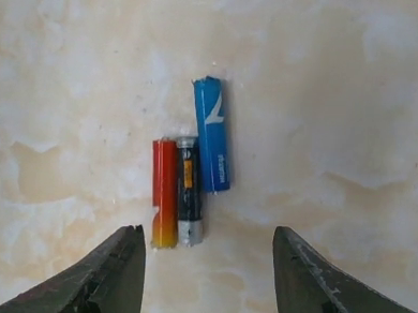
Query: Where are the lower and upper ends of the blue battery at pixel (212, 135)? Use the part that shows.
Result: (218, 193) and (206, 76)
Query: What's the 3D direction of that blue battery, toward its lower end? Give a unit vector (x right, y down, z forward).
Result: x=0.10, y=0.99, z=0.05
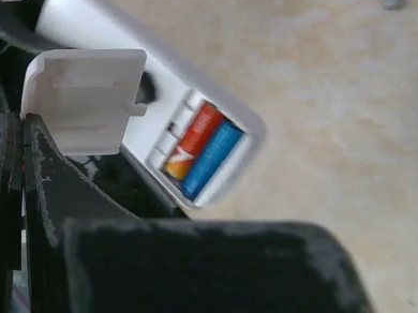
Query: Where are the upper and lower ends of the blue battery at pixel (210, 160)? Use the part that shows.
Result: (235, 125) and (184, 195)
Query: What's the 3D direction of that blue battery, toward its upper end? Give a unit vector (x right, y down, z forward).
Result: x=0.48, y=-0.69, z=-0.54
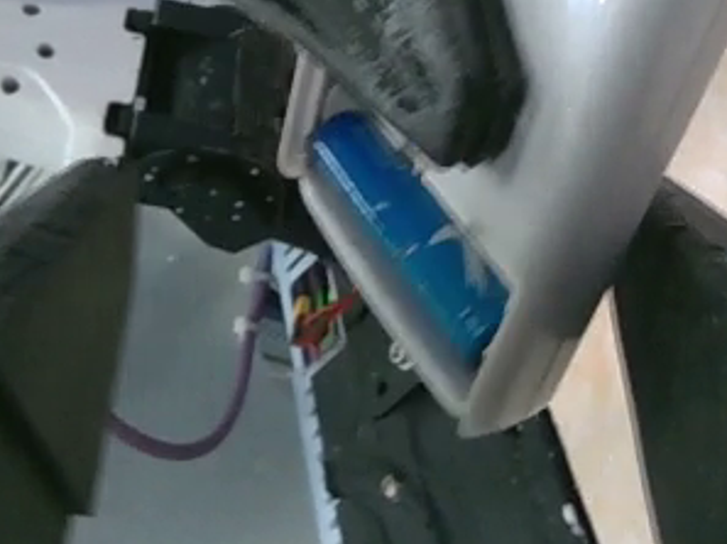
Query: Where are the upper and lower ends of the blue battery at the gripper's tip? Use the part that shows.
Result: (327, 120) and (501, 341)
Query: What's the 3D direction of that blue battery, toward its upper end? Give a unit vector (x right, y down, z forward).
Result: x=-0.55, y=-0.74, z=0.40
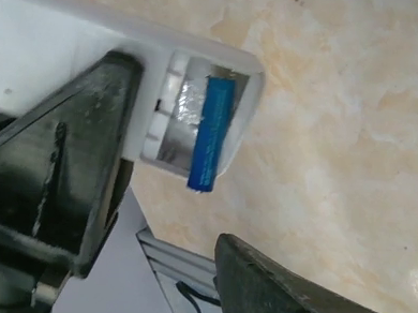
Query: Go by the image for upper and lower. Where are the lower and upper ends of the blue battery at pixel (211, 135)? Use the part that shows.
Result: (198, 191) and (224, 78)
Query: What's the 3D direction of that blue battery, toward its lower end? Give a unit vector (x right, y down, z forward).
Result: x=-0.22, y=0.96, z=0.17
